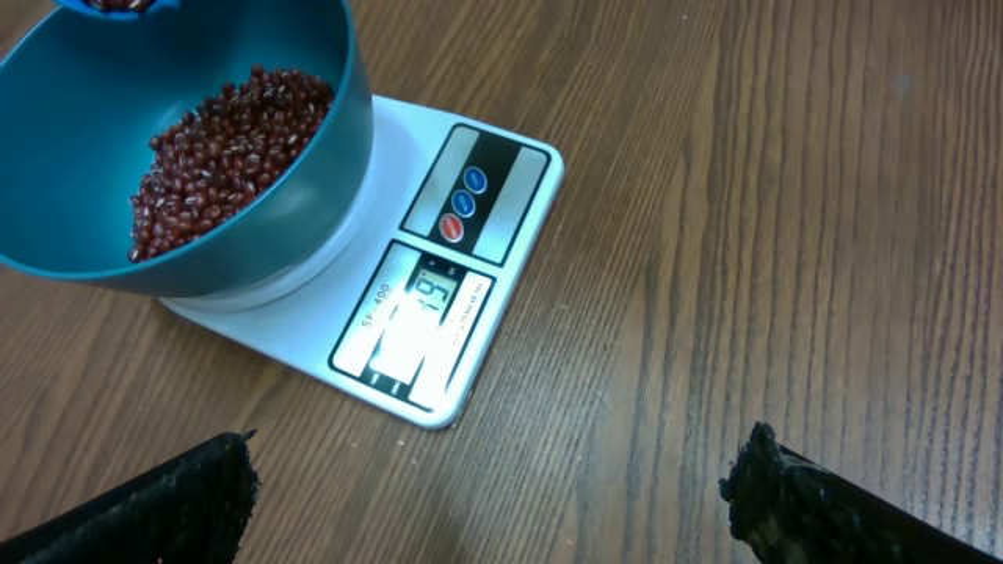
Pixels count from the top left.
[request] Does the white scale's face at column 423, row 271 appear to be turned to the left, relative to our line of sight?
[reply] Yes.
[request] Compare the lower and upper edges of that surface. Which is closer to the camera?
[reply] Lower.
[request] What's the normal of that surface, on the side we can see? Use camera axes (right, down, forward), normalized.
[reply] x=-0.10, y=-0.35, z=-0.93
